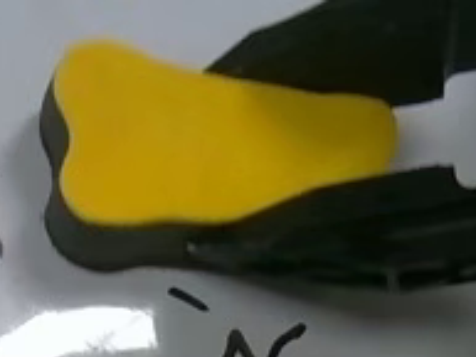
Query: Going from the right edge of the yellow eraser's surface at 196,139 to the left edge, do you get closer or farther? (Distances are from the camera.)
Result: Closer
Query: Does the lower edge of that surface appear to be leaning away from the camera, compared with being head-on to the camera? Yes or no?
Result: No
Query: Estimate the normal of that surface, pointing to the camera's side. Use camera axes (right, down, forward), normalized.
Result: (0.34, -0.39, -0.86)
